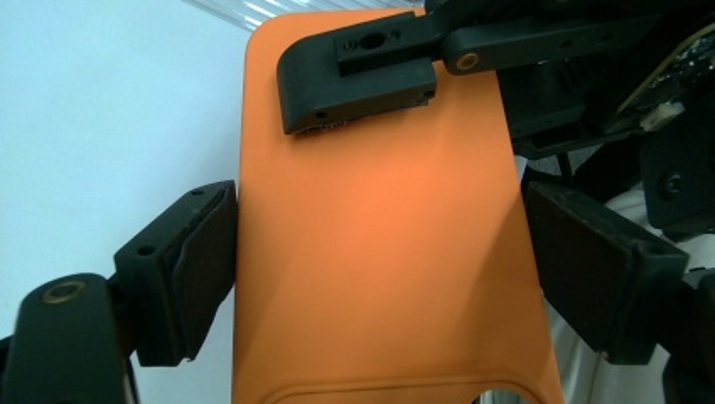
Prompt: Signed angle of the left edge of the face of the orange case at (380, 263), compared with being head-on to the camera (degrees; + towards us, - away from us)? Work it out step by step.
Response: Normal (right, down, forward): [0.01, -0.23, -0.97]
Result: 4

